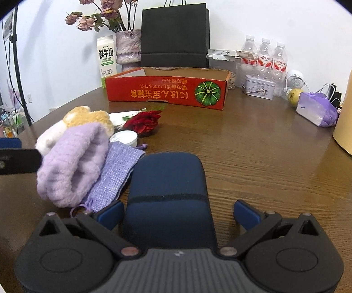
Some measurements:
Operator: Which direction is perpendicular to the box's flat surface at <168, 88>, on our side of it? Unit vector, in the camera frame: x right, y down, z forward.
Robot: [-0.32, 0.56, -0.77]
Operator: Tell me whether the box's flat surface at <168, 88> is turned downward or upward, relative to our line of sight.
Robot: Down
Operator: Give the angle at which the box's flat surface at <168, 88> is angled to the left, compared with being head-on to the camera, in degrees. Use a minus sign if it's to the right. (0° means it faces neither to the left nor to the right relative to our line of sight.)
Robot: 22
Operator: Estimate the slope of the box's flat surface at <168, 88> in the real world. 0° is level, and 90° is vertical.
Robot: 88°
